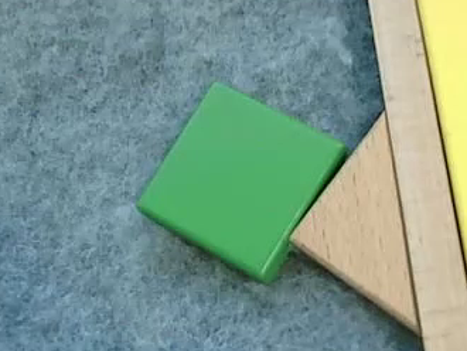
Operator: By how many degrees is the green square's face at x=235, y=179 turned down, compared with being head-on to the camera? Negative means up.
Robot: -20
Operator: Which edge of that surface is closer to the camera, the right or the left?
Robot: right
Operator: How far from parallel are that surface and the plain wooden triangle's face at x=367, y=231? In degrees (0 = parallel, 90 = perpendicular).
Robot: 1°
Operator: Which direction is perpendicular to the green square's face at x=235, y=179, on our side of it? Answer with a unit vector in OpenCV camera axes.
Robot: (-0.26, -0.34, -0.90)
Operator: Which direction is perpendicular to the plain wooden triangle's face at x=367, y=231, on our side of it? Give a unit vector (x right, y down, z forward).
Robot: (-0.25, -0.34, -0.91)
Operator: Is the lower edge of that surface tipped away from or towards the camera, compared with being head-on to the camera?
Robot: towards
